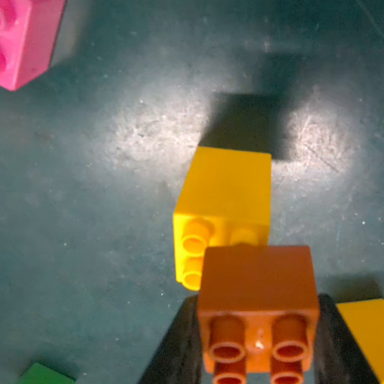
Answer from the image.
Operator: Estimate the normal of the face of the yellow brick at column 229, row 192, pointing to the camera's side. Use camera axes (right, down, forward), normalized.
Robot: x=-0.05, y=-0.77, z=-0.64
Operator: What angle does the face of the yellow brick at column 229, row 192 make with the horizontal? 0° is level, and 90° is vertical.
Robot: 89°
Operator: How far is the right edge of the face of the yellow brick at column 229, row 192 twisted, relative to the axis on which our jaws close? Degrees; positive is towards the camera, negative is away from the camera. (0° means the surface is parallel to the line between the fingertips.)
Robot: -2
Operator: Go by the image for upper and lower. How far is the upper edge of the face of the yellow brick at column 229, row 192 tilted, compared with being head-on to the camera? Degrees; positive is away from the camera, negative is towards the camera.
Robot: 50
